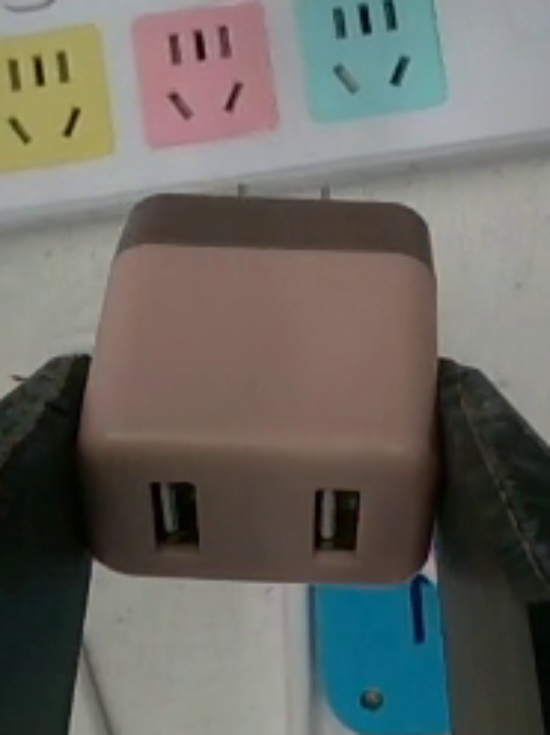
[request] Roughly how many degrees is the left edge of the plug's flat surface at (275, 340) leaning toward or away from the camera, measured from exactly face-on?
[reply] 0°.
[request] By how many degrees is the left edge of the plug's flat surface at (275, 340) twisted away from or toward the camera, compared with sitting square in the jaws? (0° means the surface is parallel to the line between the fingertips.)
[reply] 1° toward.
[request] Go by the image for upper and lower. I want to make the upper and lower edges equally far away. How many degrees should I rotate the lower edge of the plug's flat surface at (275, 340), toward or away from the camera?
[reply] Turn it 40° away from the camera.
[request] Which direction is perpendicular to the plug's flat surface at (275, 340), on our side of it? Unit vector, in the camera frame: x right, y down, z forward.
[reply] (-0.01, -0.63, -0.78)
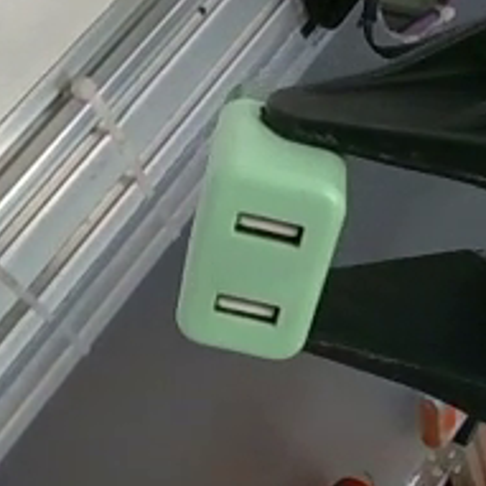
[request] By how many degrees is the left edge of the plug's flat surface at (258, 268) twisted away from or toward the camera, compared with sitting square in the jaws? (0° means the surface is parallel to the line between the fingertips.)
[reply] 2° toward.
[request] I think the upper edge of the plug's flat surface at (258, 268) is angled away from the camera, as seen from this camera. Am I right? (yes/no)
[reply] No.
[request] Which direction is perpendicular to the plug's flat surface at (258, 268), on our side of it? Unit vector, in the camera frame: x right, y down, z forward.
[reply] (-0.01, 0.46, -0.89)
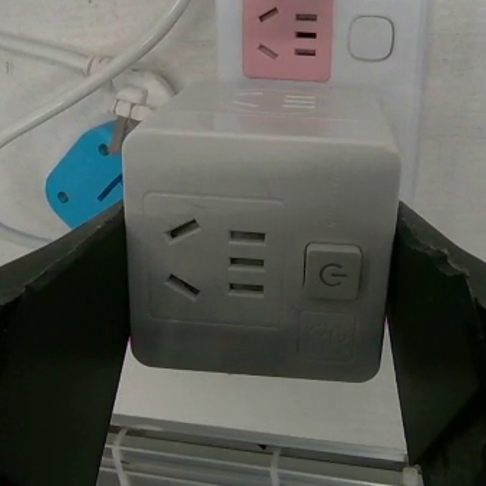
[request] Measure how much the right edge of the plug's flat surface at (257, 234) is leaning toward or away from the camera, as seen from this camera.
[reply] 7° toward.
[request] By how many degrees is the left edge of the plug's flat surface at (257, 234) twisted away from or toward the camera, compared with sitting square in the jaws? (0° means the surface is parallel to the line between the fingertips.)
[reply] 4° away.
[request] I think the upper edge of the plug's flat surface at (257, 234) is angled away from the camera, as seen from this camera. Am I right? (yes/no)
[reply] No.
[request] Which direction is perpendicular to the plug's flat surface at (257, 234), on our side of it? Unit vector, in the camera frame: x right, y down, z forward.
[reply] (-0.14, 0.39, -0.91)
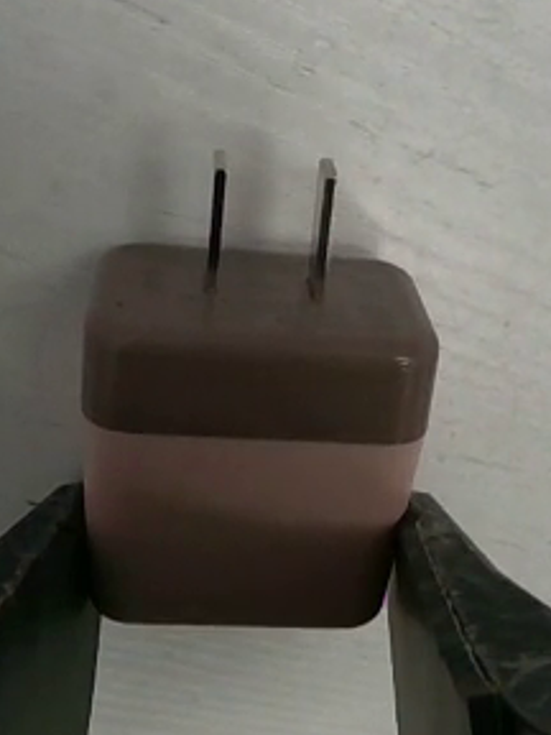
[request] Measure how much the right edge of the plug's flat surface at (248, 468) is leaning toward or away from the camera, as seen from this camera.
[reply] 2° away.
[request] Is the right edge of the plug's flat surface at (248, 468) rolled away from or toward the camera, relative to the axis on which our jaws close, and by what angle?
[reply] 4° away.
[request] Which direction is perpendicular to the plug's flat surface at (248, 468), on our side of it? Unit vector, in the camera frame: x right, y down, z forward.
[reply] (0.05, 0.48, -0.88)
